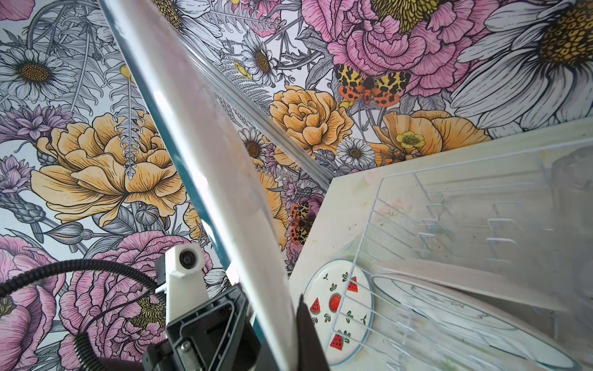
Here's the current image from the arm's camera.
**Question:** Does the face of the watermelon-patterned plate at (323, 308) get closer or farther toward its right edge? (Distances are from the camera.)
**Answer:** Closer.

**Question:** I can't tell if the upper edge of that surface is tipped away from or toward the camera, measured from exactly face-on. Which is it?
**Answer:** Away from the camera.

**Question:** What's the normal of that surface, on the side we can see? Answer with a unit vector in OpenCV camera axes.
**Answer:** [-0.75, -0.56, -0.36]

